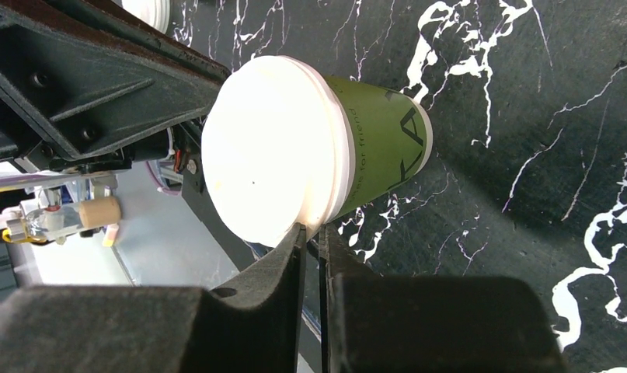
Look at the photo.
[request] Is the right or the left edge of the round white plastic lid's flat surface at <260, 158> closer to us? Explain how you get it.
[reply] Normal (right, down, forward): (-0.63, 0.14, -0.76)
Result: right
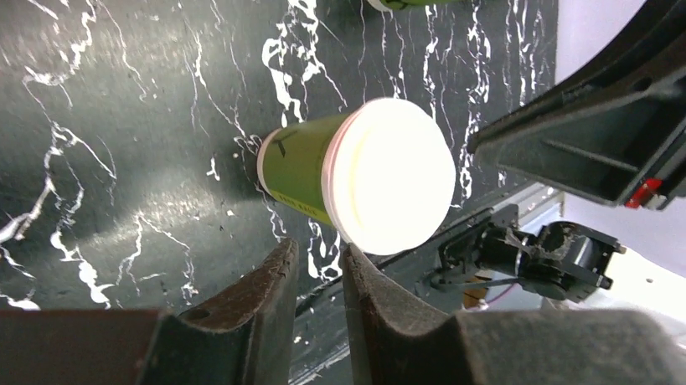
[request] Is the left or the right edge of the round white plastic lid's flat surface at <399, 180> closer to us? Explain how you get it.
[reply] Normal (right, down, forward): (0.57, 0.03, -0.82)
Result: left
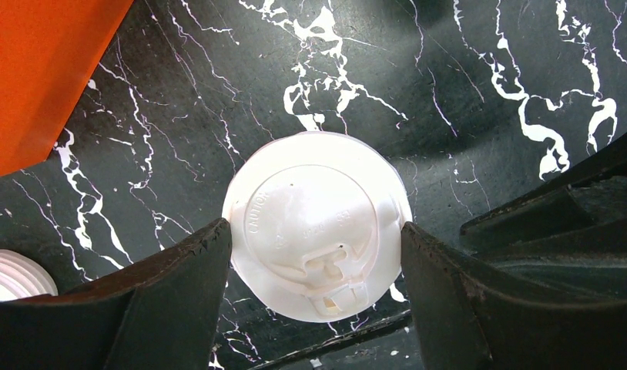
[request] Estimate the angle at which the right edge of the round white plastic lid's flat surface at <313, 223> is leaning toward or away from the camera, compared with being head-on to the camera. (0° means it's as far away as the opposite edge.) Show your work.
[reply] Normal (right, down, forward): (-0.03, 0.18, -0.98)
Result: 2 deg toward
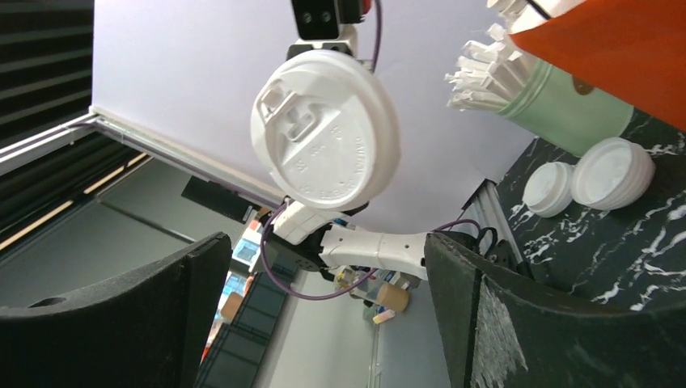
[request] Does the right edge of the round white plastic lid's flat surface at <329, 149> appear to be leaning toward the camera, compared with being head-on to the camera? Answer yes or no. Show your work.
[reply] Normal (right, down, forward): (-0.43, 0.33, -0.84)
Result: yes
